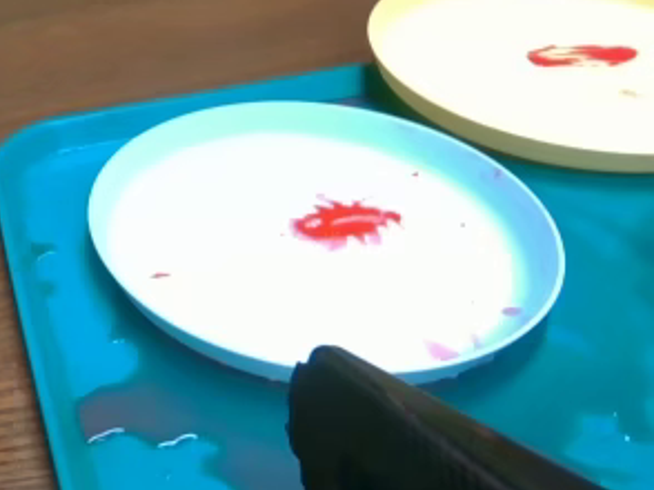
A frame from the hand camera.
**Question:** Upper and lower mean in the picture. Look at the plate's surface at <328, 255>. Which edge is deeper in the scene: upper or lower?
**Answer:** the upper edge

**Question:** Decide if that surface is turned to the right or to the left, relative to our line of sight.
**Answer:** to the right

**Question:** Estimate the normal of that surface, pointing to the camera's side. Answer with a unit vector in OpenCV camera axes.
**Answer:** x=0.12, y=-0.73, z=-0.67

